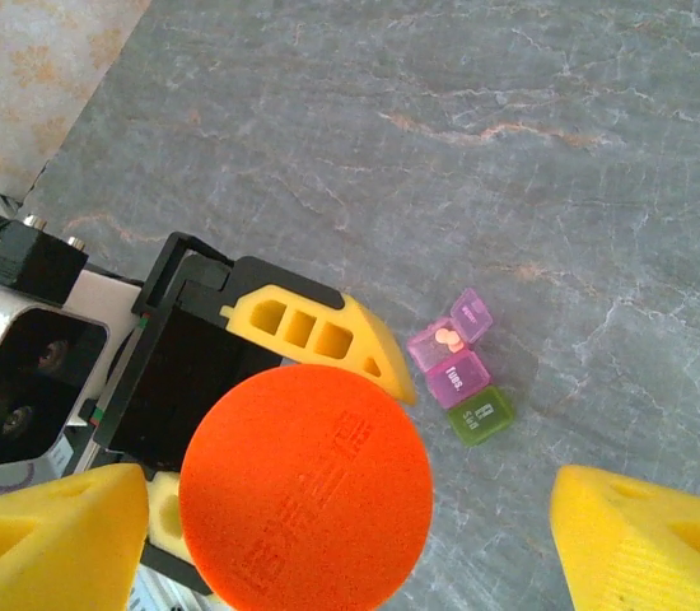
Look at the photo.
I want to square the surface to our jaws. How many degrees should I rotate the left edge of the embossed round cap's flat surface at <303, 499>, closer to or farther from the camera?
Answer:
Turn it 1° farther from the camera
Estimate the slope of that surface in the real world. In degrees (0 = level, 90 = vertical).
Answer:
27°
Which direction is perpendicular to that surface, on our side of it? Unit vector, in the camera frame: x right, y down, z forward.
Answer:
(0.01, -0.17, -0.98)
